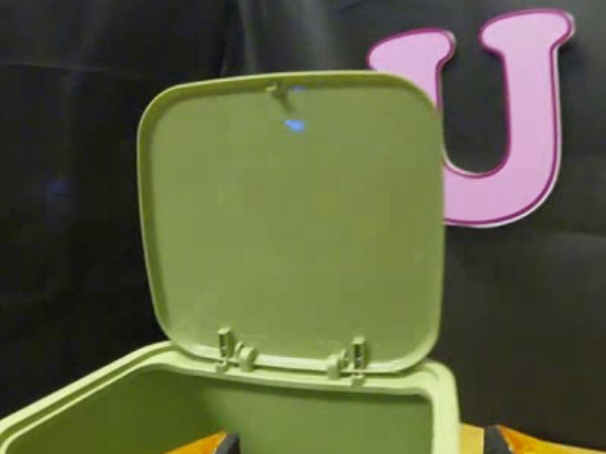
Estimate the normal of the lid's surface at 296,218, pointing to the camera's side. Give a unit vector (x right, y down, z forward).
x=-0.27, y=0.17, z=-0.95
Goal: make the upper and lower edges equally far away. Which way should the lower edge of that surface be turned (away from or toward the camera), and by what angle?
Turn it toward the camera by 9 degrees
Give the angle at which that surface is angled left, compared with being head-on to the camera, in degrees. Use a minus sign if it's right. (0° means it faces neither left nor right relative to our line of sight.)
17
